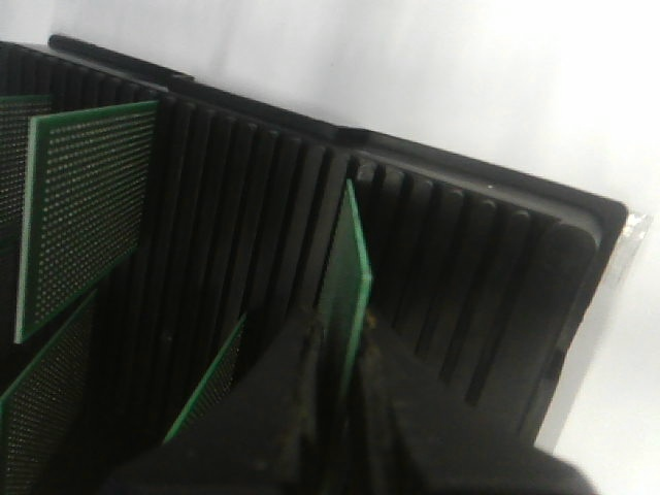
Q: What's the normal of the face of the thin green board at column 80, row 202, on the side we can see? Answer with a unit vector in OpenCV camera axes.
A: (0.98, 0.22, 0.01)
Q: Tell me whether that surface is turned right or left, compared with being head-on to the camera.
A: Right
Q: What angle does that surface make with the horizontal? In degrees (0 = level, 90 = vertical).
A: 68°
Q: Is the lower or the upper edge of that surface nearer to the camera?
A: The upper edge
